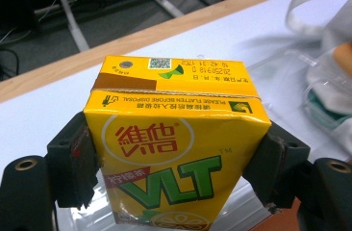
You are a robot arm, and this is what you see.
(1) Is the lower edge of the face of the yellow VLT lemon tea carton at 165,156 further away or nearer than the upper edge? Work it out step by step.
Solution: Normal (right, down, forward): [0.04, 0.64, -0.77]
Result: Further away
